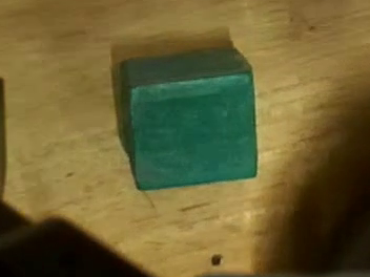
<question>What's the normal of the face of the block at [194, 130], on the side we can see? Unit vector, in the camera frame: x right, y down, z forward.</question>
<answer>x=0.10, y=0.33, z=-0.94</answer>
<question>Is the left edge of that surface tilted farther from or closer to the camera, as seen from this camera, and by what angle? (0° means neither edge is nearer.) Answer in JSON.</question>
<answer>{"direction": "closer", "degrees": 7}</answer>
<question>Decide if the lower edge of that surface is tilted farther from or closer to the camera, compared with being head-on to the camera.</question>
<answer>farther</answer>
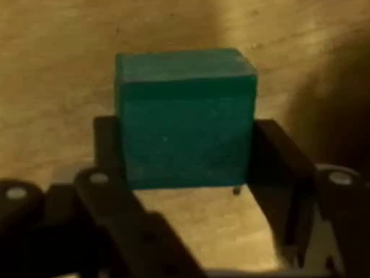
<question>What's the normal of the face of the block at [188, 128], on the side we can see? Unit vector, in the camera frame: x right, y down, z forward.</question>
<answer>x=0.19, y=0.40, z=-0.90</answer>
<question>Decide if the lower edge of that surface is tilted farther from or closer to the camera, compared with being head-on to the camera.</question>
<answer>farther</answer>
